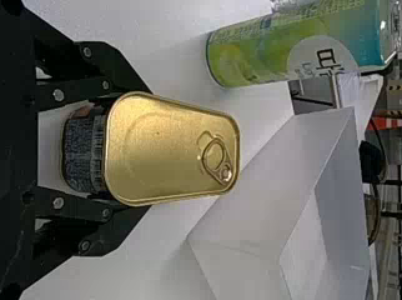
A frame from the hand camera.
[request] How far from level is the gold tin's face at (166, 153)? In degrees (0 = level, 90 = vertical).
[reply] 4 degrees
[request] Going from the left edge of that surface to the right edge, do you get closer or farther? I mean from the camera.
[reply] farther
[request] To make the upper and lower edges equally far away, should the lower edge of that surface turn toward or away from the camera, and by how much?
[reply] turn it 1 degree away from the camera
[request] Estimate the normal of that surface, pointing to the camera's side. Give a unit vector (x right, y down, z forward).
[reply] (0.67, -0.02, -0.74)
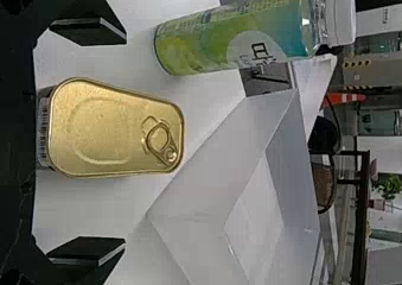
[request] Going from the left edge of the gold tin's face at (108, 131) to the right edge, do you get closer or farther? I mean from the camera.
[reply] farther
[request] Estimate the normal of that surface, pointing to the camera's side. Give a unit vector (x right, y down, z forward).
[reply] (0.79, 0.01, -0.61)
